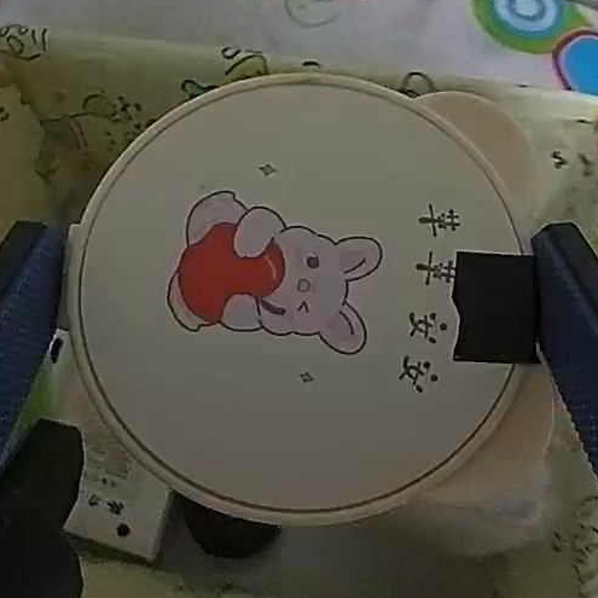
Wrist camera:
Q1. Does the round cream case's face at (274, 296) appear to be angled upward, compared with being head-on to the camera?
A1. Yes

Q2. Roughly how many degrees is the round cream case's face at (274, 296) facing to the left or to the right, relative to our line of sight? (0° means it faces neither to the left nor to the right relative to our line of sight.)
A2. 4 deg to the left

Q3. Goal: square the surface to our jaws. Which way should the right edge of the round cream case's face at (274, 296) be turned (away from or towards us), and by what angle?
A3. Turn it 2 deg away from us

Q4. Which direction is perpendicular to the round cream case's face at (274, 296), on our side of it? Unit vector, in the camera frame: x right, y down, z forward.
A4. (-0.03, -0.16, -0.99)

